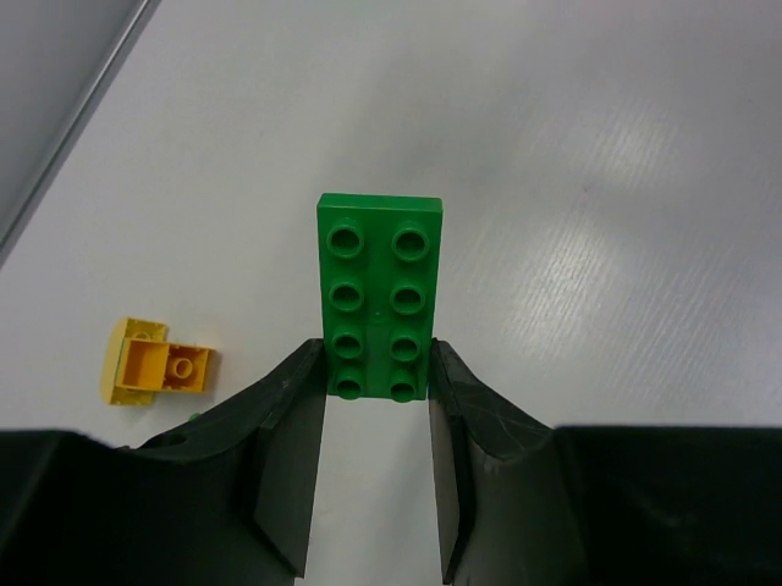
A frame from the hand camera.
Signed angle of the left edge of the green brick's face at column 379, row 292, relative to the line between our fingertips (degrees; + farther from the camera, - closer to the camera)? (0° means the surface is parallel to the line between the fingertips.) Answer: 3
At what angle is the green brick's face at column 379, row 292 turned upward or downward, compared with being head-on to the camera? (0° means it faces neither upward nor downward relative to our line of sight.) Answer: down by 27 deg
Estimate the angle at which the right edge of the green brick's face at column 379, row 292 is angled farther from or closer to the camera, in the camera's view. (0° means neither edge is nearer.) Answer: closer by 5 deg
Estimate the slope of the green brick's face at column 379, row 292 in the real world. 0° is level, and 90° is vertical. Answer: 41 deg
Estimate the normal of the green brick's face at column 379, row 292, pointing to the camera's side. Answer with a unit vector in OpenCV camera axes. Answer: (-0.06, 0.45, -0.89)
